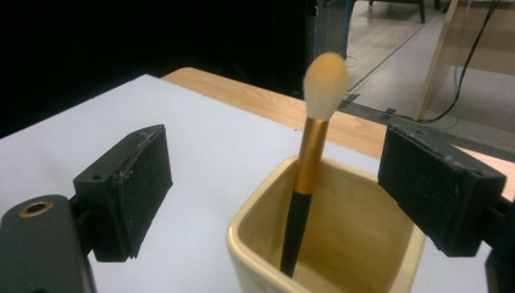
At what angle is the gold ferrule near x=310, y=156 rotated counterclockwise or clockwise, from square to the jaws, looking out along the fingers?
6° clockwise

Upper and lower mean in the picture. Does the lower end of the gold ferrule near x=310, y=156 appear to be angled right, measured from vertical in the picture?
No

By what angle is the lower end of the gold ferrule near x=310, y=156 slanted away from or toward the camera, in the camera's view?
16° away

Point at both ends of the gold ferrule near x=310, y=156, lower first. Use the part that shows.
x=304, y=194 and x=317, y=119

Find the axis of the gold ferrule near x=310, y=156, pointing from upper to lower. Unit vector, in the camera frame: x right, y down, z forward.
(-0.11, 0.96, 0.26)

